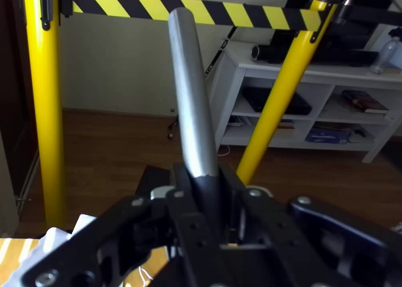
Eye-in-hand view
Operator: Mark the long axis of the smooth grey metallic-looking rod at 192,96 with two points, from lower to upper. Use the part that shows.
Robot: 203,177 and 180,7
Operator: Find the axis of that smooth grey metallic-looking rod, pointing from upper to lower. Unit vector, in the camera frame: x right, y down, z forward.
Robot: (0.13, 0.95, -0.28)
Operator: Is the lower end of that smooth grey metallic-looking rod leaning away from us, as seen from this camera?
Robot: No.
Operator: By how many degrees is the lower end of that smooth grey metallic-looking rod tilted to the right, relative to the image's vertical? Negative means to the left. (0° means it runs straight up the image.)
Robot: 8
